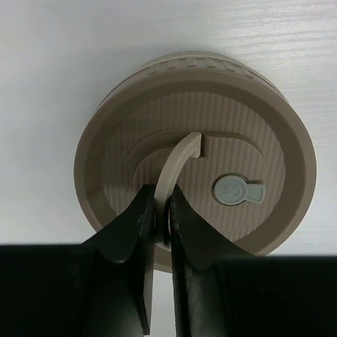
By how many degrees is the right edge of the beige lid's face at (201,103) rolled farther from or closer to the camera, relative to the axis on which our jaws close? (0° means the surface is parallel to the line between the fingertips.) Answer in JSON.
{"direction": "closer", "degrees": 5}
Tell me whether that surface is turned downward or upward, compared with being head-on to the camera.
down
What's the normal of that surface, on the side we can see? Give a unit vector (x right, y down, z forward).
[-0.08, 0.41, -0.91]
